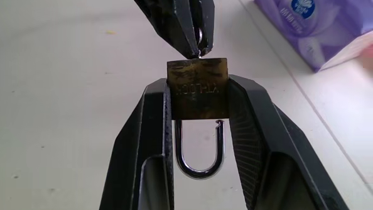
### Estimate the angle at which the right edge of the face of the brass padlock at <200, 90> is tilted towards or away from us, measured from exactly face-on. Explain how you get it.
Normal (right, down, forward): [0.01, 0.05, -1.00]
Result: away by 4°

